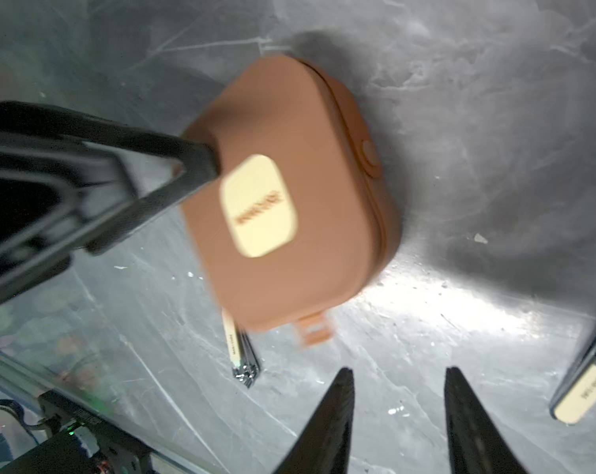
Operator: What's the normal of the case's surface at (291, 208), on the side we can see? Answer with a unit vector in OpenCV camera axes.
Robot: x=-0.62, y=0.17, z=-0.77
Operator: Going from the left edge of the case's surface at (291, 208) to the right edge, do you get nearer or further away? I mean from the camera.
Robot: Nearer.
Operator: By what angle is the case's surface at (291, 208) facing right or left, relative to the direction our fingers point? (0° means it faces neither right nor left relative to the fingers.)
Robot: Left by 21 deg.
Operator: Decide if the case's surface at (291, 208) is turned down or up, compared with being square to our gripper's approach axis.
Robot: Up.
